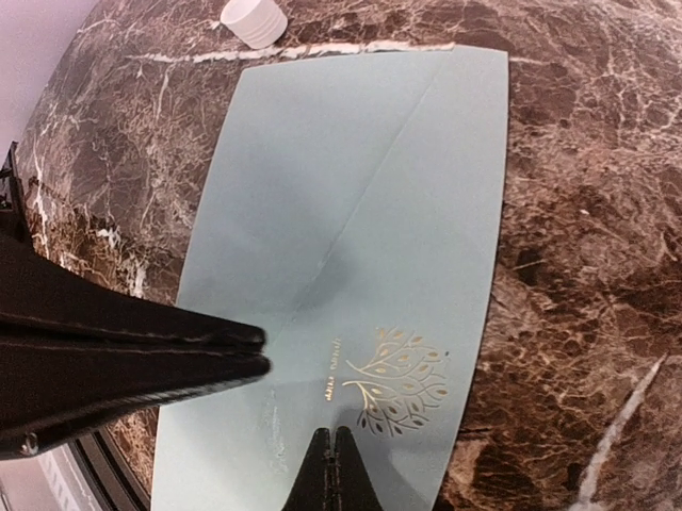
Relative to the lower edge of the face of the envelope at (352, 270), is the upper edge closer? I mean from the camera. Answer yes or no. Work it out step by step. Normal (right, down, forward): x=-0.42, y=-0.20, z=-0.89
Result: No.
